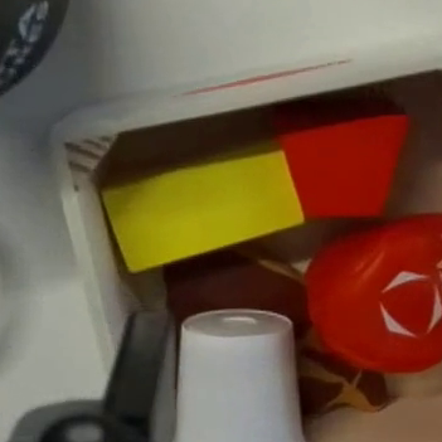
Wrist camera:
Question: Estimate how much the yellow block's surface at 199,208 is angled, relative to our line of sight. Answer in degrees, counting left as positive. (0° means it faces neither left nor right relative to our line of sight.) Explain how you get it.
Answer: Normal (right, down, forward): (-0.03, 0.25, -0.97)
Result: 3

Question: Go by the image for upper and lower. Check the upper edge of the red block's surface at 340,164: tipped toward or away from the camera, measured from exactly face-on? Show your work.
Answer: Normal (right, down, forward): (-0.01, 0.35, -0.94)
Result: Toward

